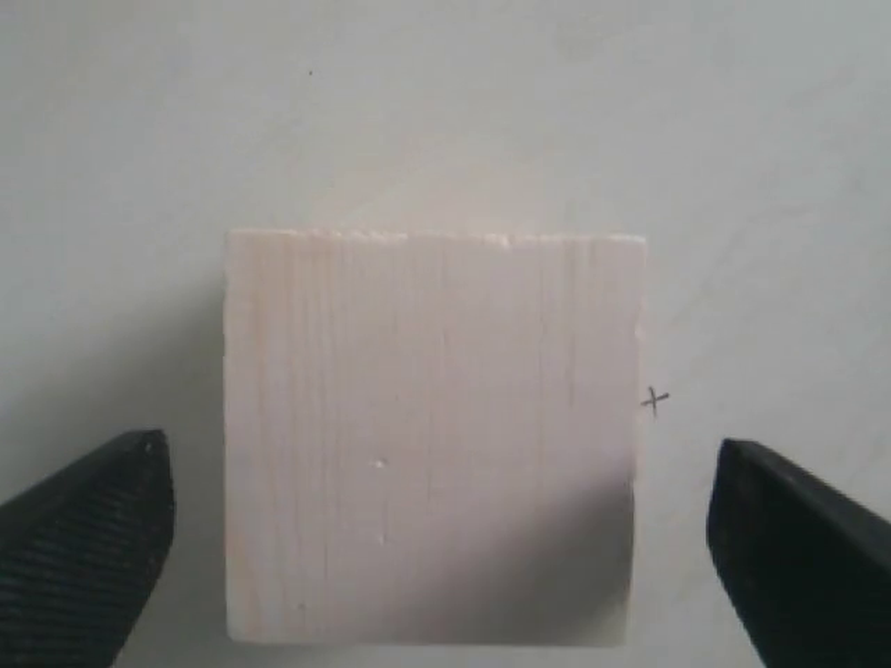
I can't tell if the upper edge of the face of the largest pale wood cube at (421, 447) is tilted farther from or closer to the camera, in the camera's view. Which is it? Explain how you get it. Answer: Normal (right, down, forward): (0.03, 0.09, -0.99)
Result: Closer
